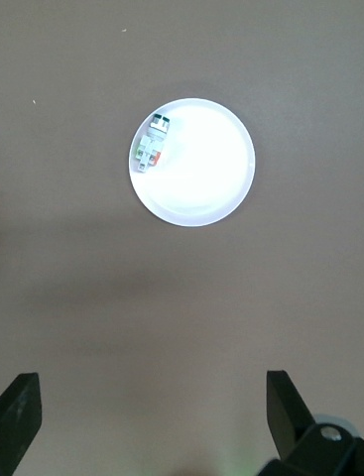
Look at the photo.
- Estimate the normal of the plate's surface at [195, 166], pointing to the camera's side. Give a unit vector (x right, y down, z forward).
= x=-0.02, y=0.18, z=-0.98
